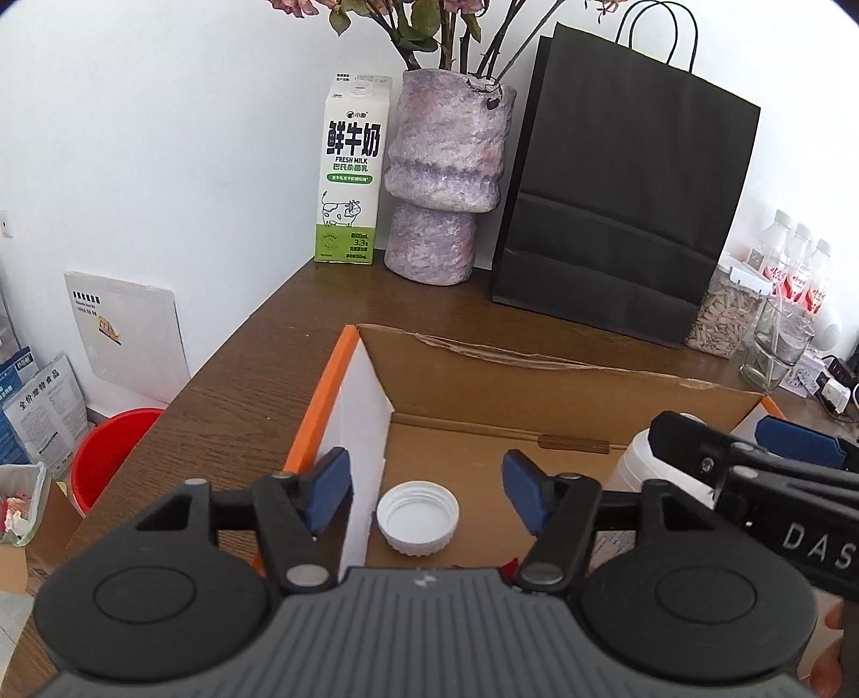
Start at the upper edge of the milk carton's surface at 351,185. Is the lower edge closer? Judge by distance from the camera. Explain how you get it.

Normal (right, down, forward): x=0.12, y=0.55, z=-0.83
Result: No.

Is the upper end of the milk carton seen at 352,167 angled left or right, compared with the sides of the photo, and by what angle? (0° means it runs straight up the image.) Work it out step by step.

Ends: upper 365,73; lower 342,262
Result: Right by 7 degrees.

